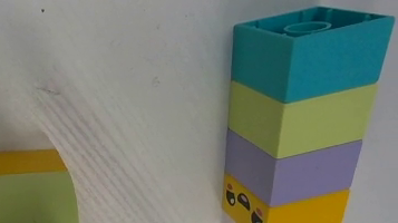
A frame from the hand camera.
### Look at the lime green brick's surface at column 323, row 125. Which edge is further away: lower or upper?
Lower.

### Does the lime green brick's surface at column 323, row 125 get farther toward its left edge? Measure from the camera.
Nope.

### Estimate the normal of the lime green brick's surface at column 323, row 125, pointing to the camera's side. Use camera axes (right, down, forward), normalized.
x=0.43, y=0.33, z=-0.84

